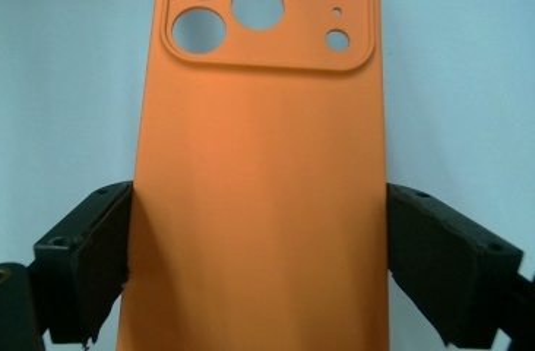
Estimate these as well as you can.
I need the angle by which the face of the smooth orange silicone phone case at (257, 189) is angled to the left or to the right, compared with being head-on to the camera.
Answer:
5 deg to the right
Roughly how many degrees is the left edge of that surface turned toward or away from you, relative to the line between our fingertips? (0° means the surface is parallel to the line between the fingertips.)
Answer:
1 deg away from me
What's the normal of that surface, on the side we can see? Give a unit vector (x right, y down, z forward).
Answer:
(0.12, -0.16, -0.98)
